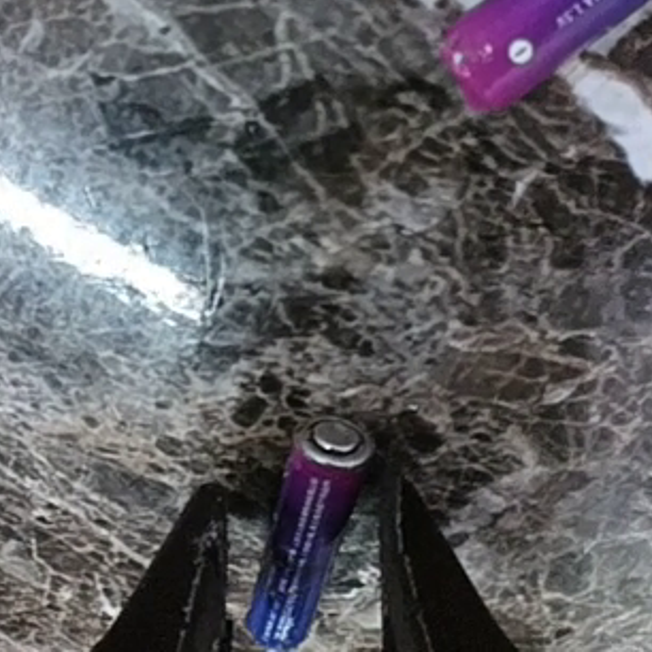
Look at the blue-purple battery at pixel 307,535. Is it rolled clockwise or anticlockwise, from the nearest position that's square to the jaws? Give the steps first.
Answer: Ends: upper 344,420; lower 269,649
Axis, lower to upper (right, down, forward): x=0.23, y=-0.87, z=-0.44
Fingers: x=-0.03, y=-0.64, z=0.77
Result: Clockwise.
